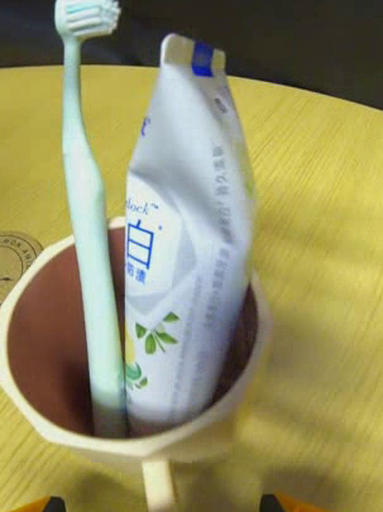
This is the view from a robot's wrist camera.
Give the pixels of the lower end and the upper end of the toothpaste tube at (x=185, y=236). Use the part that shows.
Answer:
(x=162, y=437) and (x=201, y=36)
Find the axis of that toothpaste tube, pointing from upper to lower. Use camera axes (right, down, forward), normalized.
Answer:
(-0.09, 0.94, 0.34)
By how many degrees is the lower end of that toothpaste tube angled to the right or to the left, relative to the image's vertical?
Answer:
Left by 6°
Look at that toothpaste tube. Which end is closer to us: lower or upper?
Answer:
Upper
